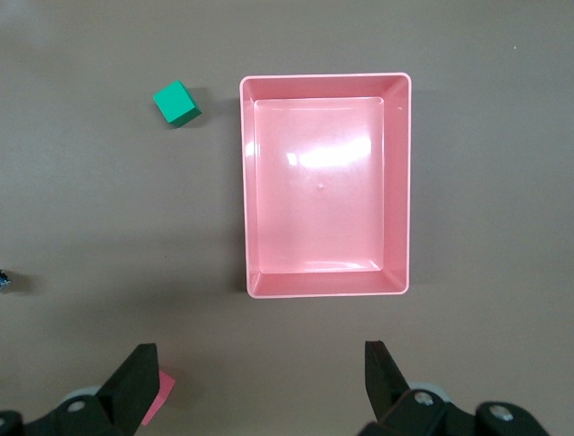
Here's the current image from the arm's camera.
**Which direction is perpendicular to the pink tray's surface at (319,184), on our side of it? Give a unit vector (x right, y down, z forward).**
x=0.00, y=0.12, z=-0.99

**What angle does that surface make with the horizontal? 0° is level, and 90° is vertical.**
0°

